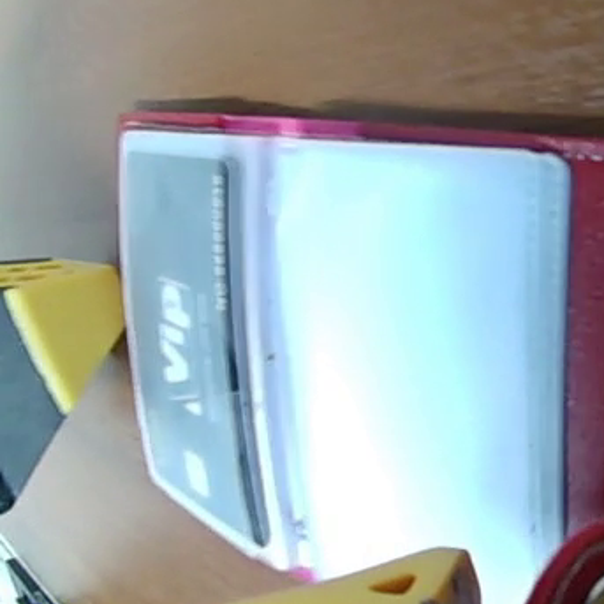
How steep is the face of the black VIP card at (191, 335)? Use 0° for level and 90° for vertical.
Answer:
1°
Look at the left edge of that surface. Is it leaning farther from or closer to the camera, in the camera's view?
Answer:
farther
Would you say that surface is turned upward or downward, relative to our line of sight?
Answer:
down
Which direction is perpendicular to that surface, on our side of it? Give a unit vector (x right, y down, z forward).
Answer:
x=-0.74, y=0.19, z=-0.65
